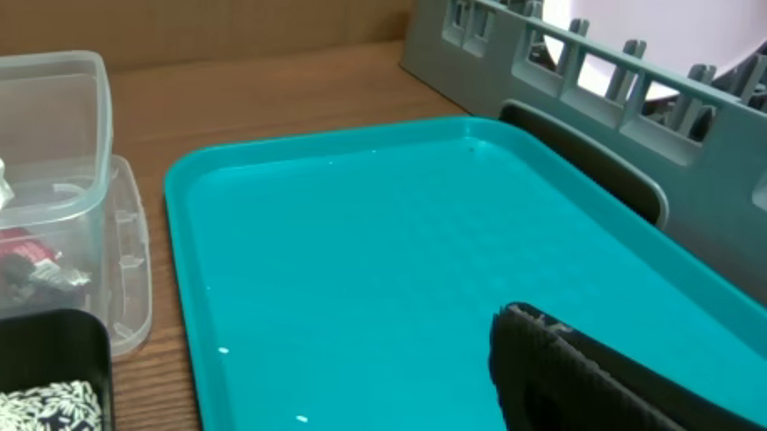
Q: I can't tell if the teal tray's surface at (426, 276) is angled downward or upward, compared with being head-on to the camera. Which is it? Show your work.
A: Normal (right, down, forward): [0.13, -0.78, -0.61]
Result: Upward.
